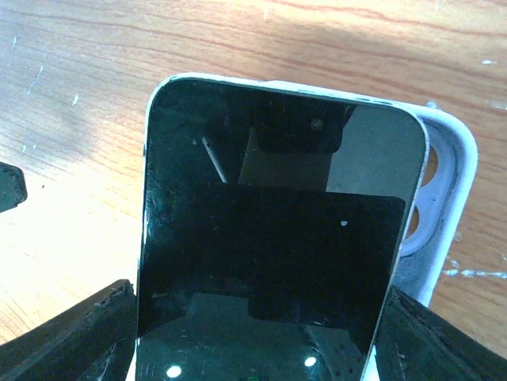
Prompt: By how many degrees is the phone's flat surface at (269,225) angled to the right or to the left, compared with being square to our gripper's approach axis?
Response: To the left by 3 degrees.

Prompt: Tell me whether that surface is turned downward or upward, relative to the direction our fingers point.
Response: Upward.

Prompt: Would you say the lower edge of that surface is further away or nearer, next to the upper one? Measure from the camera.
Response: Further away.

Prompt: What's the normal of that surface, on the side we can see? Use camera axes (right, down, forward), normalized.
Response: [-0.07, 0.27, -0.96]

